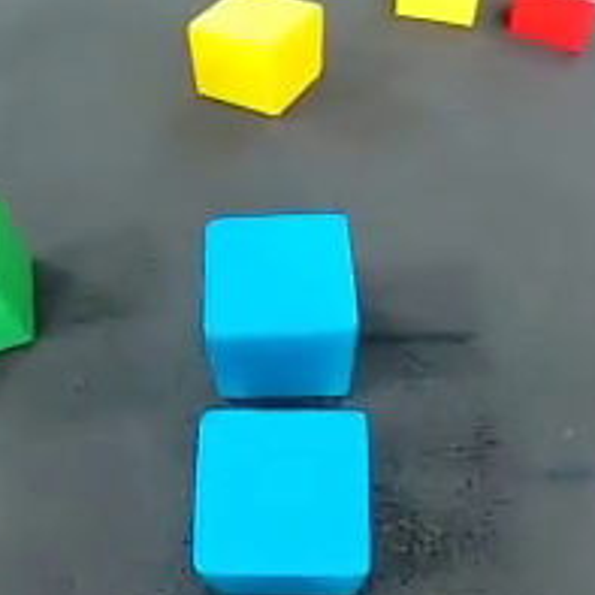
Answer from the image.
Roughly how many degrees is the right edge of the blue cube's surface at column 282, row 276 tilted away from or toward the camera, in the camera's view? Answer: 4° toward
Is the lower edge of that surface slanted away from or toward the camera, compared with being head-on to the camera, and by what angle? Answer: 33° toward
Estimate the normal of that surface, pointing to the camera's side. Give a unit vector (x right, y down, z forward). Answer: [-0.04, -0.52, -0.86]
